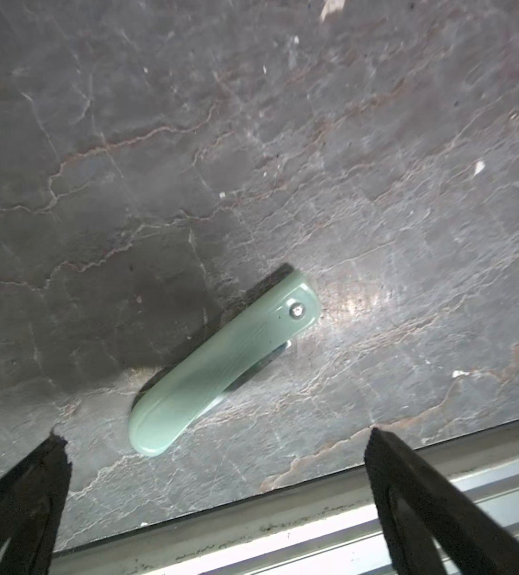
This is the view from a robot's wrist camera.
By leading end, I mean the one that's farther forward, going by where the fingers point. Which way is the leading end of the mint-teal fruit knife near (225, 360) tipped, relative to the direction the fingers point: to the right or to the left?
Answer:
right
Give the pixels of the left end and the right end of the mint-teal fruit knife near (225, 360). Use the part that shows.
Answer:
(131, 443) and (312, 285)
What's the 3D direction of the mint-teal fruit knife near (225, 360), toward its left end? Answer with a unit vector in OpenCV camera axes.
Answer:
(-0.77, 0.64, -0.06)
